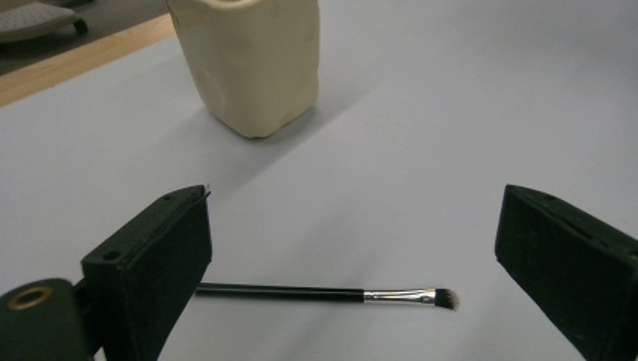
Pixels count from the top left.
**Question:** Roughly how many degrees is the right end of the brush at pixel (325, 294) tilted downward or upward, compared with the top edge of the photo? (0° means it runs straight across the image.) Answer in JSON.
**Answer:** {"direction": "down", "degrees": 2}

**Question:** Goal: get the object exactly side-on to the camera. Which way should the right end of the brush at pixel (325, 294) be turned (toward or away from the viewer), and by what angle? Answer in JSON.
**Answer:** {"turn": "none", "degrees": 0}

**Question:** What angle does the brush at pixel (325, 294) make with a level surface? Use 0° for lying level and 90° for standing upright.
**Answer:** 0 degrees

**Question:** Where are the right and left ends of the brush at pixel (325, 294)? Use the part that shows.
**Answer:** (456, 298) and (196, 288)

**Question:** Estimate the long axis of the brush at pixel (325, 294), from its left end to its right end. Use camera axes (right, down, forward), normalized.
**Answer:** (1.00, 0.03, -0.03)

